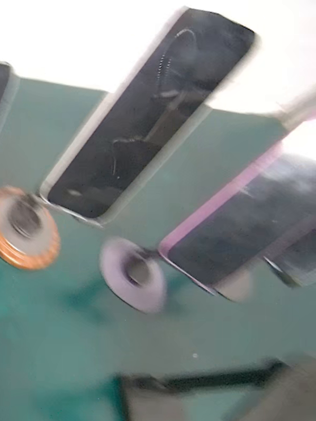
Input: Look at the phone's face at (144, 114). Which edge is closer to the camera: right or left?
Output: left
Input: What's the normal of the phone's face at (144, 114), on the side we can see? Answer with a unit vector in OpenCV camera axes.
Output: [0.49, 0.36, -0.79]
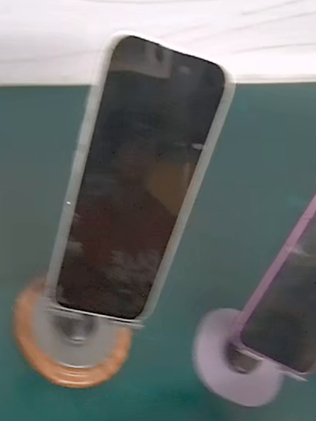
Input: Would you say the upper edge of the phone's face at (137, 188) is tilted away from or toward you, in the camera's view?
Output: toward
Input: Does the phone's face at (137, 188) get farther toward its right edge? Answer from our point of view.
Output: yes
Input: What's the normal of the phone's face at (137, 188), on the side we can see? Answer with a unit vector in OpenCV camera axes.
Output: [0.17, 0.34, -0.93]
